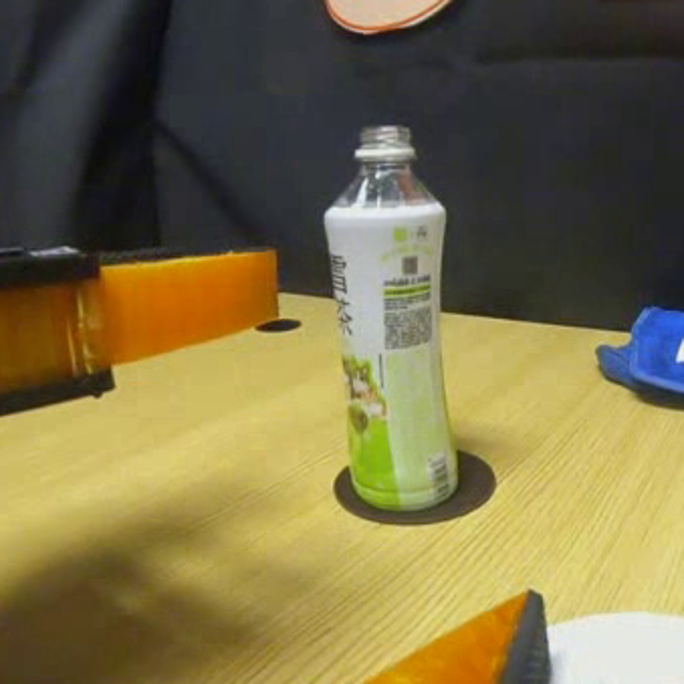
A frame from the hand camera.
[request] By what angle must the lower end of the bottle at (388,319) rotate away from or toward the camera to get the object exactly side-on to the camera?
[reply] Turn it 15° toward the camera
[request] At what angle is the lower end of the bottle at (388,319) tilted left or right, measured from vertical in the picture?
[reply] 5° right
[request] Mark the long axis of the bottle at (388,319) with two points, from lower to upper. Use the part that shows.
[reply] (413,511) and (381,125)
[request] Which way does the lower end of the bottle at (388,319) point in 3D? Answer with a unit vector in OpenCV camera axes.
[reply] [0.10, 0.96, 0.26]
